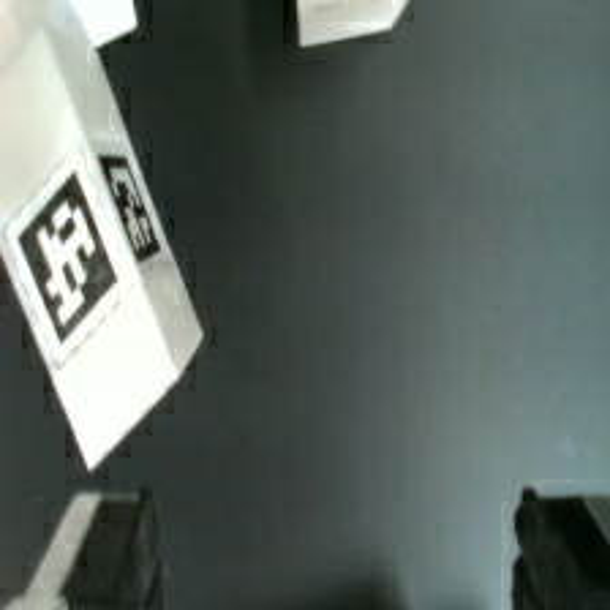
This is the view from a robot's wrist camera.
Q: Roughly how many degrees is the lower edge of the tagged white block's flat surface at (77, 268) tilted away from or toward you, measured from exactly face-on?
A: 7° away from me
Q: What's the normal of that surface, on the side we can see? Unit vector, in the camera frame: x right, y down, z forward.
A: [0.00, 0.15, -0.99]
